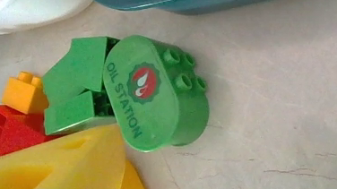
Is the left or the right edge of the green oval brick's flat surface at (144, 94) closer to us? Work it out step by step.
Normal (right, down, forward): x=-0.56, y=-0.04, z=-0.83
Result: Right.
